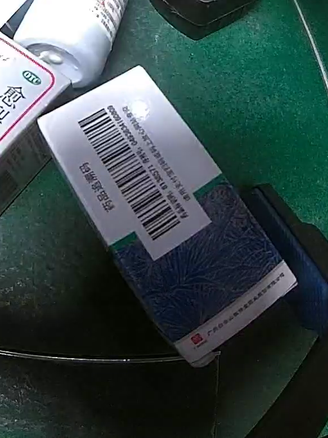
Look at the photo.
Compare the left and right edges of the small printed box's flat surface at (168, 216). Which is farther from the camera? the right edge
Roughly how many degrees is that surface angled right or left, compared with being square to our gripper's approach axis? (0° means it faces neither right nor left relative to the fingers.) left by 2°
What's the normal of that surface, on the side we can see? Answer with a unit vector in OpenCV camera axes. x=0.16, y=-0.14, z=-0.98
